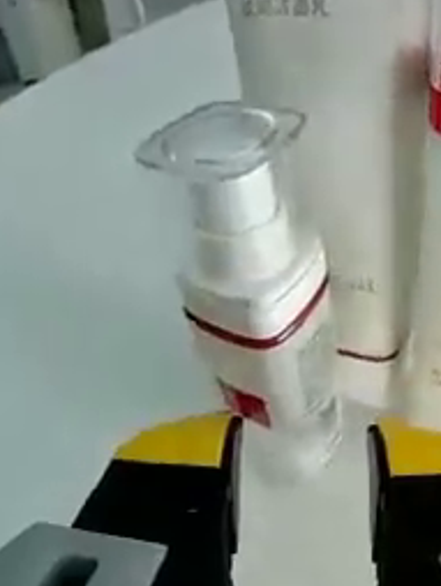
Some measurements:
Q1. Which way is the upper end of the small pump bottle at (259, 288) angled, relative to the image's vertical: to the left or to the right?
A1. left

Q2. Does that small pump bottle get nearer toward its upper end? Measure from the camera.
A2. yes

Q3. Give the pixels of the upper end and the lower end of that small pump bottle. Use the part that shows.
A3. (212, 103) and (313, 471)

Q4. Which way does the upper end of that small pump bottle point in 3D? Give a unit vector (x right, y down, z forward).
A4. (-0.26, -0.82, -0.51)

